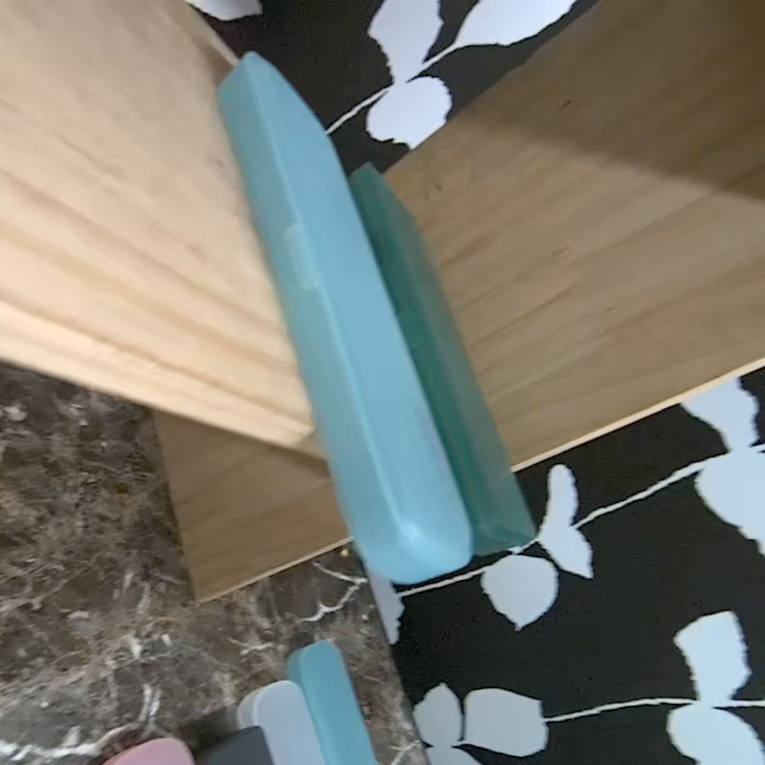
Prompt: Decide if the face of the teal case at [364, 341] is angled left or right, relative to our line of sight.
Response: right

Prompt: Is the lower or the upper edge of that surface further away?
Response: upper

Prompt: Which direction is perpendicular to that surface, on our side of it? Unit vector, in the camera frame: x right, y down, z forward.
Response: x=0.83, y=-0.46, z=-0.31

